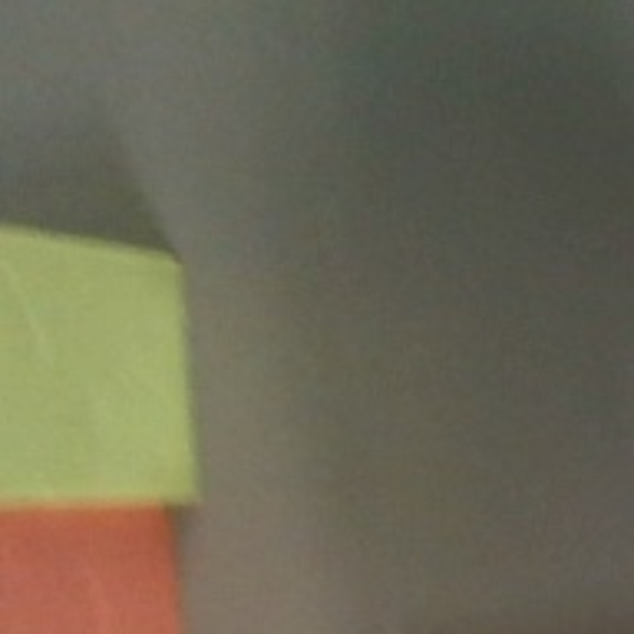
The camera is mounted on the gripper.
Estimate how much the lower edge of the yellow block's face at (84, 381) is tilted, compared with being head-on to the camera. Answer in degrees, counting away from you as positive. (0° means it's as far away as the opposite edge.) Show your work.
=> Normal (right, down, forward): (0.76, -0.16, -0.62)
Result: -11
